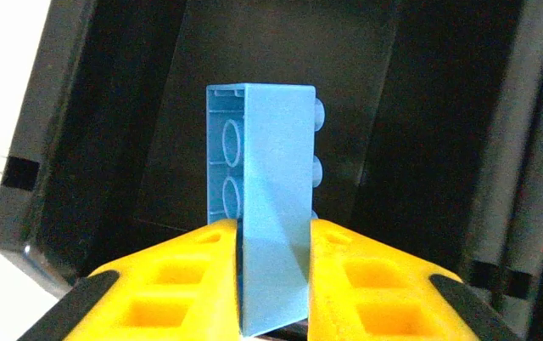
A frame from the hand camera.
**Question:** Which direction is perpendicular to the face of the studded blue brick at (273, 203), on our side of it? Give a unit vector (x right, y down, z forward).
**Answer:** x=0.25, y=0.18, z=-0.95

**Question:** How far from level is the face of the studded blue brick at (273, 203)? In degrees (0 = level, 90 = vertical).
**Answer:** 12°.

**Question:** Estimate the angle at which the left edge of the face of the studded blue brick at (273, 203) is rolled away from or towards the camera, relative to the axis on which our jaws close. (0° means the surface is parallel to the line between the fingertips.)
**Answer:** Towards by 15°.

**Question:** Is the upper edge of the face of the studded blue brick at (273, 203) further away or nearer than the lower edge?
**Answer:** Nearer.

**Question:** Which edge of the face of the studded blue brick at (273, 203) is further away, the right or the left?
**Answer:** Right.

